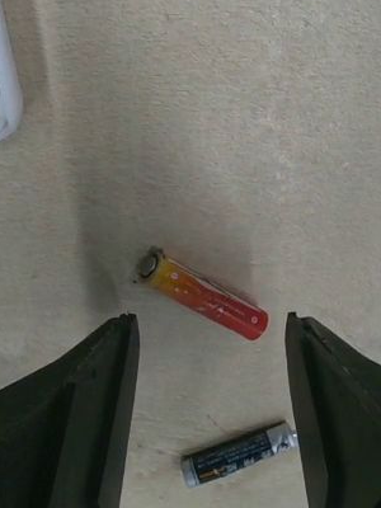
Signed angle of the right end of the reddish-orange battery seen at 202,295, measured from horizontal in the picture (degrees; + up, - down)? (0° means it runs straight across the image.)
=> -28
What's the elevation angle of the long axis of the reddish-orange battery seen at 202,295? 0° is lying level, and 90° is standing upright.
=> 2 degrees
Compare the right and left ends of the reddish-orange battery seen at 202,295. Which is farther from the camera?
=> Right
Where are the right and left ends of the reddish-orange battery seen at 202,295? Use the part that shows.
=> 266,329 and 140,261
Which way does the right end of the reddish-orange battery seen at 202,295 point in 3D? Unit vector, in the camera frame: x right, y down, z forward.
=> x=0.75, y=0.43, z=0.51
